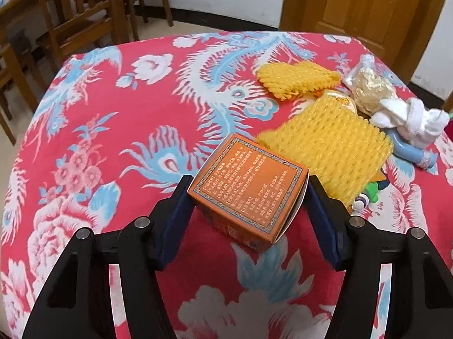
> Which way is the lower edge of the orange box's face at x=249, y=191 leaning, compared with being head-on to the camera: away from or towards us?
Towards.
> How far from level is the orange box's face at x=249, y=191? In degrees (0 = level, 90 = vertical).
3°.
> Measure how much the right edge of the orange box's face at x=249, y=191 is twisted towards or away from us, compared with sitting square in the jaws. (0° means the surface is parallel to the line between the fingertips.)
Away by 2°.
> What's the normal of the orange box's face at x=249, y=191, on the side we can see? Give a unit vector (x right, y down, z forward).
x=-0.05, y=-0.47, z=-0.88
